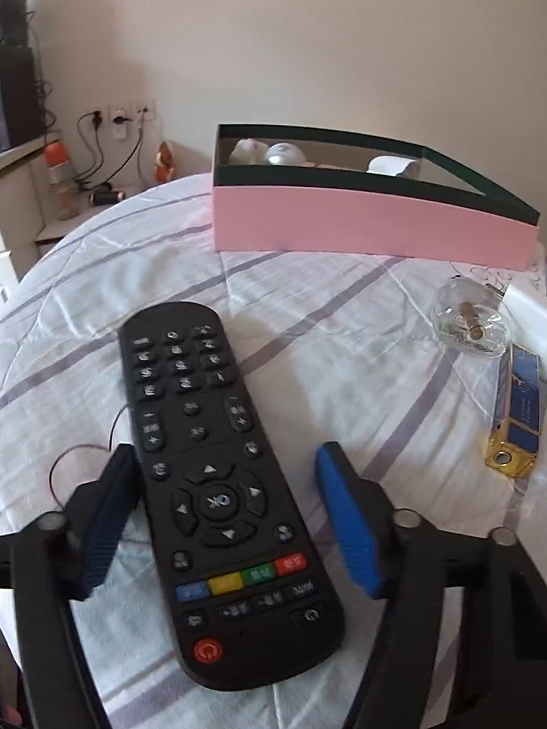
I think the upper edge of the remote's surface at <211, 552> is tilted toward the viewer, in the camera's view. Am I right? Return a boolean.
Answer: false
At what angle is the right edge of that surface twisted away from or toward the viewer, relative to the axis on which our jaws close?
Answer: 0°
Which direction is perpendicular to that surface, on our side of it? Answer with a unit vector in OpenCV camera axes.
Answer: x=0.10, y=-0.70, z=-0.70
